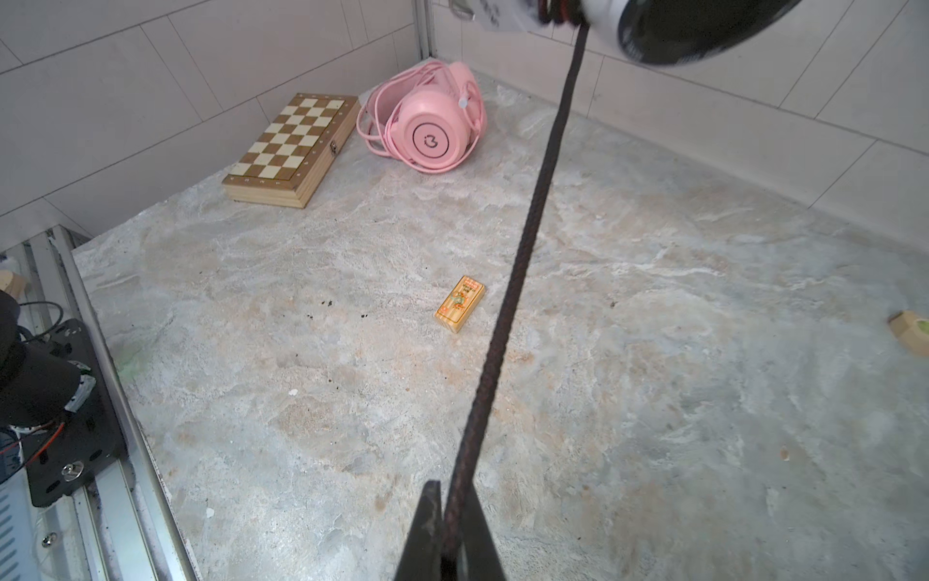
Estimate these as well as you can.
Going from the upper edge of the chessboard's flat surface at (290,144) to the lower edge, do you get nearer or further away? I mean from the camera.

Nearer

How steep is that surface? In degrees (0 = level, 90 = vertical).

1°

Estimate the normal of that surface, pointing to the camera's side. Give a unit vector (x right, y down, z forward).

[-0.02, -0.58, -0.81]

